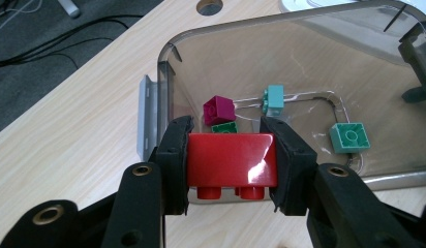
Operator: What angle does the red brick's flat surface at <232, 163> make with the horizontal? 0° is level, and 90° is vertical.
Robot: 10°
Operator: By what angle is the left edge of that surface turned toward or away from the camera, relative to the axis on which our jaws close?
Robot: 0°
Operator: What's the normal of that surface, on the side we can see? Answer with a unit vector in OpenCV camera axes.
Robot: (0.02, -0.30, -0.95)
